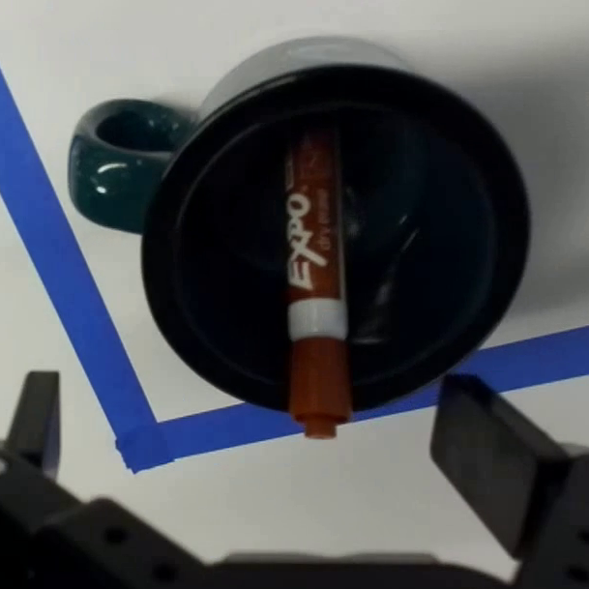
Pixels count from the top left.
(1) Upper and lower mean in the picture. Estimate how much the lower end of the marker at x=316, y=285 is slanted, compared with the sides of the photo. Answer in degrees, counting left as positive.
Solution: -1
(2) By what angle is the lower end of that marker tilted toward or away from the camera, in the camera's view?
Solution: toward by 24°
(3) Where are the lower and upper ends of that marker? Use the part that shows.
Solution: x=320, y=438 and x=313, y=129
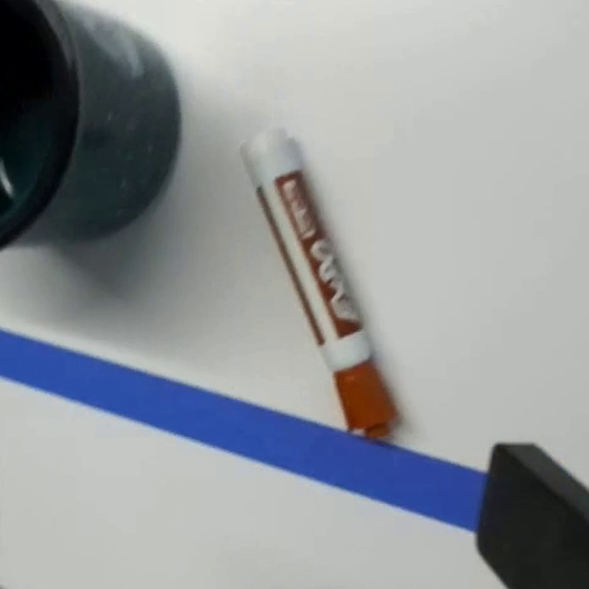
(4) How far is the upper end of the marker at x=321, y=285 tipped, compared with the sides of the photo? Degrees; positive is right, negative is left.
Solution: -22
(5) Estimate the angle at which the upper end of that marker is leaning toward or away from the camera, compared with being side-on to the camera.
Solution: away by 3°
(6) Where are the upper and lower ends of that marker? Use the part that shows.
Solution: x=259, y=133 and x=383, y=438
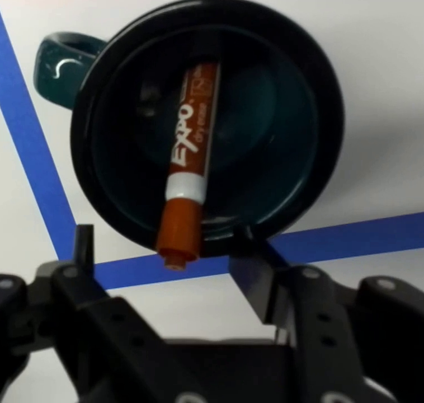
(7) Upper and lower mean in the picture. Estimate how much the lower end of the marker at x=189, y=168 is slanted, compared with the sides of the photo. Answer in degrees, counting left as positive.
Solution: 8
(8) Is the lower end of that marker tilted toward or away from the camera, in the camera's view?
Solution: toward
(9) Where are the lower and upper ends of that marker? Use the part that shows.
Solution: x=175, y=269 and x=203, y=61
